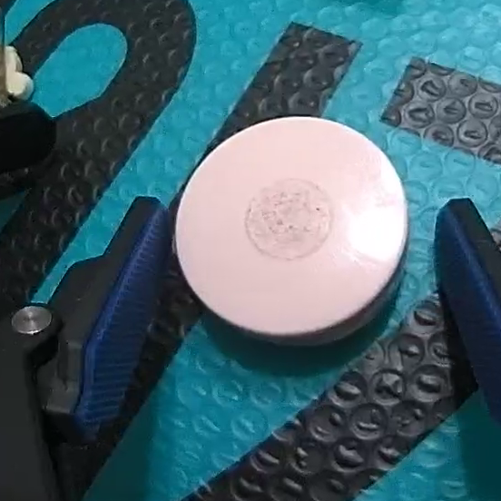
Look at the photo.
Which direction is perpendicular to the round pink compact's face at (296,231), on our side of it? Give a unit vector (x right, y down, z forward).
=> x=-0.22, y=-0.31, z=-0.93
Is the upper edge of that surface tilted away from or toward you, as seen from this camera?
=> away
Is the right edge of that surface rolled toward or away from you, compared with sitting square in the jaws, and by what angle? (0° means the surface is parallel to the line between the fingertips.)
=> toward by 8 deg
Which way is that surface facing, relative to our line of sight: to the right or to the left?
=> left
